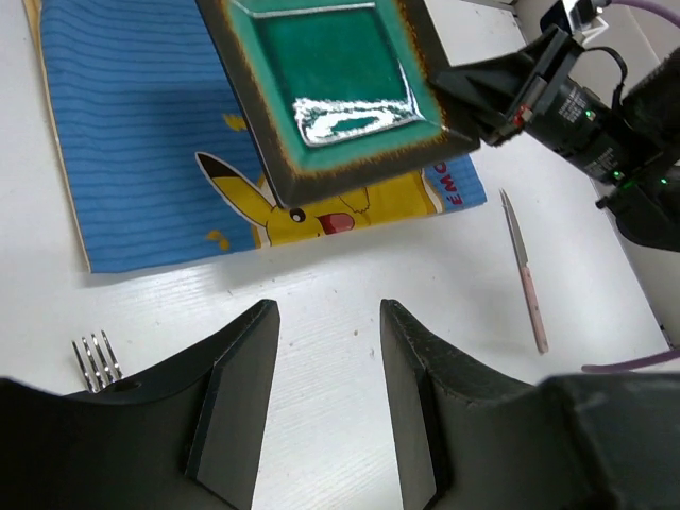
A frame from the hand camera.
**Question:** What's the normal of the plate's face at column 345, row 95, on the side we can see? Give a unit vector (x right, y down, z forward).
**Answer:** (0.35, -0.19, -0.92)

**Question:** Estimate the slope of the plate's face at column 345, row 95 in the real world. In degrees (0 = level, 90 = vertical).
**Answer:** 10 deg

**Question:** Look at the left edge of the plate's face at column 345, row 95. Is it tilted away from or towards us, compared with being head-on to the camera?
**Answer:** towards

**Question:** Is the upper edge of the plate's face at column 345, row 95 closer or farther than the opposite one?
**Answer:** farther

